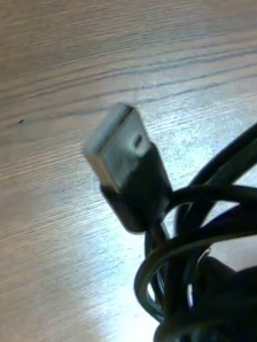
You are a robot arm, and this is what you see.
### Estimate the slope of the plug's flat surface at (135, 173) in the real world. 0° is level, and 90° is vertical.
11°.

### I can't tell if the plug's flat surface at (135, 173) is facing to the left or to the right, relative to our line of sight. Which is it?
To the right.

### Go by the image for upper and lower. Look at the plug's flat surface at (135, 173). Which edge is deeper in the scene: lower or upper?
The lower edge.

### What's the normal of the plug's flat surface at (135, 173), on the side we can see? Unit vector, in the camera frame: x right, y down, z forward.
[0.67, 0.36, -0.65]

